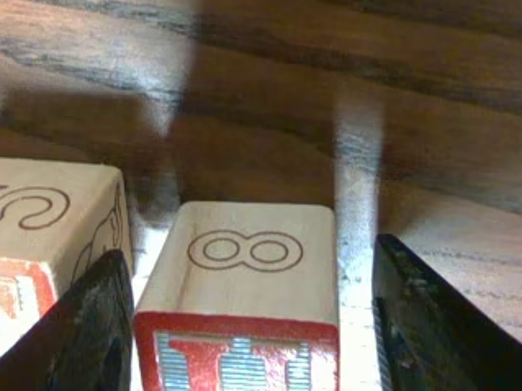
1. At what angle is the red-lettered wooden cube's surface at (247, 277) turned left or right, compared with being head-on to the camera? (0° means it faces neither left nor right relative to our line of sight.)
1 degree left
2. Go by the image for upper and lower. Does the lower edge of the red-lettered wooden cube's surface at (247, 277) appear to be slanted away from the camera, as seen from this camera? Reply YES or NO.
NO
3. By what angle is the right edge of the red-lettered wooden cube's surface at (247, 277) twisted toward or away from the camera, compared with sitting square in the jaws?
2 degrees toward
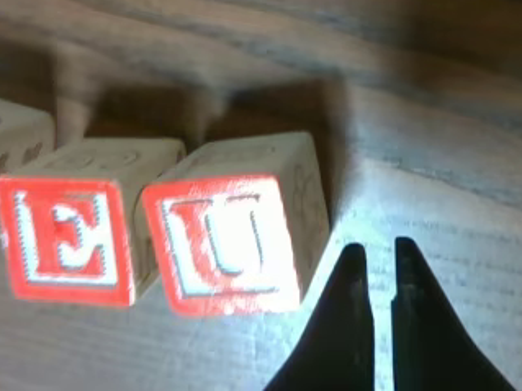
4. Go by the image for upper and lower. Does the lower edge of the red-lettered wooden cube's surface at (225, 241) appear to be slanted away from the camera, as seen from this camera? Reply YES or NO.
YES
